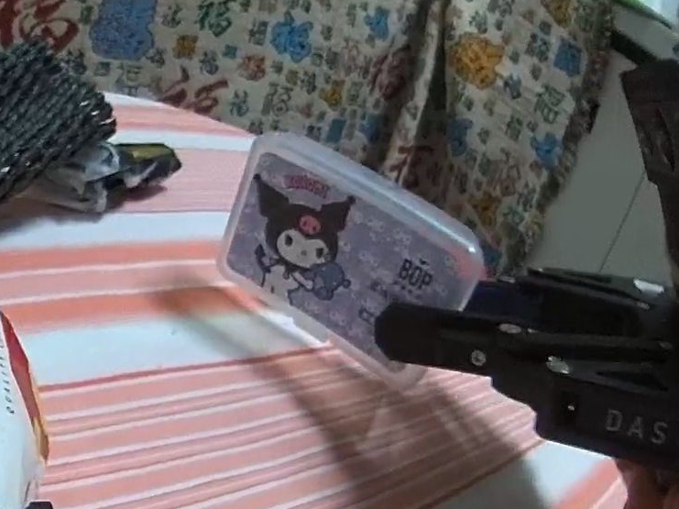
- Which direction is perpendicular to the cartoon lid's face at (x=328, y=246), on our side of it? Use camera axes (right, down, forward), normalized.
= x=-0.39, y=0.35, z=-0.85
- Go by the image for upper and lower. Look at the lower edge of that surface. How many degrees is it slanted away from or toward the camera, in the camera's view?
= 22 deg away
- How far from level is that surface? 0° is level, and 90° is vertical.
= 84 deg
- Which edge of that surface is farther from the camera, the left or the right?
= left
